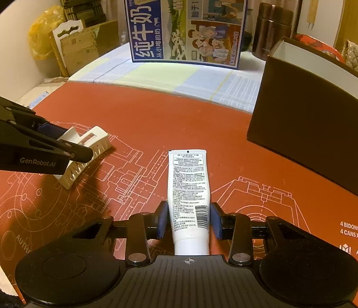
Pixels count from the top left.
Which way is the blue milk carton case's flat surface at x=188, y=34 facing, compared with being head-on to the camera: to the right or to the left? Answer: Left.
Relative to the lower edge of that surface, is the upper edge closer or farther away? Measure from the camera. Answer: Closer.
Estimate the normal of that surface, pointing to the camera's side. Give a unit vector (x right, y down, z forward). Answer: [-0.23, 0.76, -0.60]
